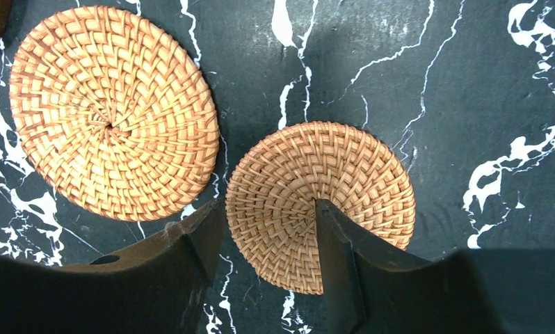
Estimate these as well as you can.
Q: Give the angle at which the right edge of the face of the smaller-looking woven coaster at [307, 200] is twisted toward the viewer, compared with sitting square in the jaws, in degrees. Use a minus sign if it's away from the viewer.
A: 6
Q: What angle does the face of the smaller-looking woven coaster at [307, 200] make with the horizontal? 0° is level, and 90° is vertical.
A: 1°.
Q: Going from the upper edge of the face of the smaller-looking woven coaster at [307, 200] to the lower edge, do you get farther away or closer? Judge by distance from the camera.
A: Farther away.
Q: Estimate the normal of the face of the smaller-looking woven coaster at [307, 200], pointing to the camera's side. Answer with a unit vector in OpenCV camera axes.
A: (-0.11, 0.31, -0.94)
